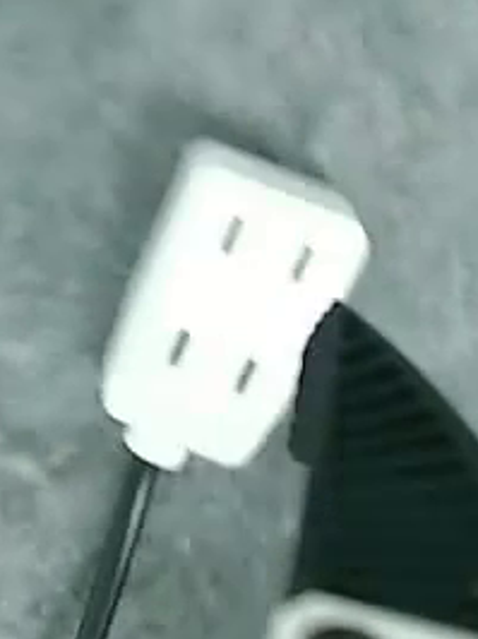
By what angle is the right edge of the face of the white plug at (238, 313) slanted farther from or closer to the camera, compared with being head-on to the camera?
Farther from the camera by 3 deg.
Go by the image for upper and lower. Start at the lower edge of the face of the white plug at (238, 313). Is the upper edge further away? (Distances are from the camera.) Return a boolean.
False
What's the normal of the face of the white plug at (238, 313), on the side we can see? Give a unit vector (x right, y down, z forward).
[0.05, 0.37, -0.93]
